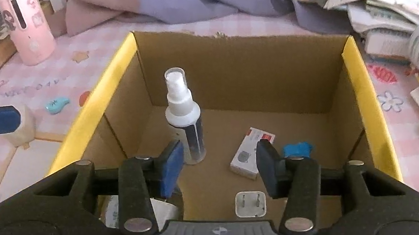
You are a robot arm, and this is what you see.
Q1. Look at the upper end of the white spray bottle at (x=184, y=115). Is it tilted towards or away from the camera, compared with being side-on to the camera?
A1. towards the camera

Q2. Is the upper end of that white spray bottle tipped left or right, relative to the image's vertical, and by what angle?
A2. 15 degrees left

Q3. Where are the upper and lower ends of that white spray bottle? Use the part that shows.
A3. (x=172, y=67) and (x=197, y=163)

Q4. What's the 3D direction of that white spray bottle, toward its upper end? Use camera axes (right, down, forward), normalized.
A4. x=-0.14, y=-0.74, z=-0.66

